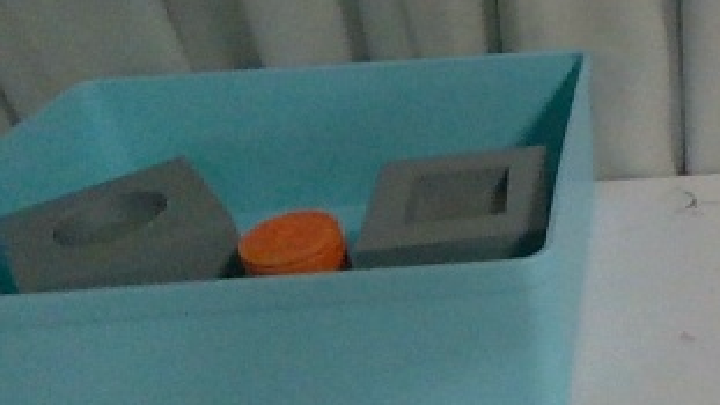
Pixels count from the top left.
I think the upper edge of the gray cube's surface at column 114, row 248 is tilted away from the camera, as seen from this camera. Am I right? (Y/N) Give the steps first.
Normal (right, down, forward): (-0.23, -0.83, -0.51)
Result: Y
